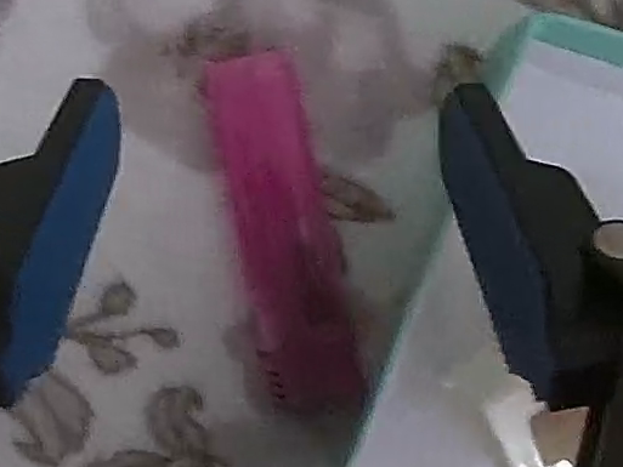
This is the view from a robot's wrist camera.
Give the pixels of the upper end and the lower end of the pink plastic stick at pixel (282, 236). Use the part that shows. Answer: (246, 53) and (321, 416)
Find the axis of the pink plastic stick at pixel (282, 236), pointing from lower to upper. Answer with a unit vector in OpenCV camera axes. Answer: [-0.21, -0.98, -0.02]
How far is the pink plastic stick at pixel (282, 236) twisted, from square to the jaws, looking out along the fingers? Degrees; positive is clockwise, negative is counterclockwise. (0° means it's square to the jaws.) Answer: -15
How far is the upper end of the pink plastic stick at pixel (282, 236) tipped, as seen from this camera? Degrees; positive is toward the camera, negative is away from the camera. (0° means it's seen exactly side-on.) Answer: 1
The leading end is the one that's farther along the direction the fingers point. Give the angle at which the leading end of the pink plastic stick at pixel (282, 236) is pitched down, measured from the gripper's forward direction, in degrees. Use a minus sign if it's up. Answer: -50
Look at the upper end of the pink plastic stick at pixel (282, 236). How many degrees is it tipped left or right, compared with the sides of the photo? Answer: 12° left.
